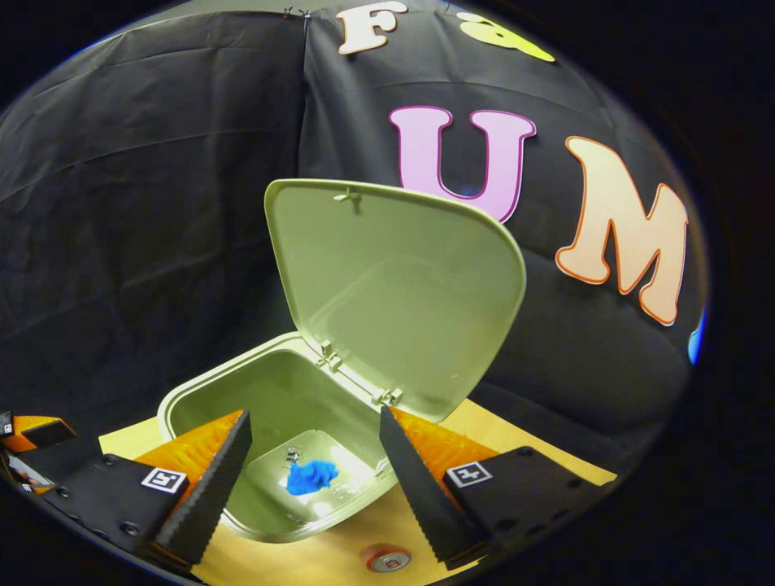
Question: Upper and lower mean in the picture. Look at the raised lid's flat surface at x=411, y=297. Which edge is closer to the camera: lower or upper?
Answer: upper

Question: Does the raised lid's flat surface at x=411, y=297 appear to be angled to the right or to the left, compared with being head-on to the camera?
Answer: left

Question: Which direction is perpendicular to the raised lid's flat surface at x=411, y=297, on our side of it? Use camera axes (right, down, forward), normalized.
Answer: [-0.57, 0.46, -0.68]

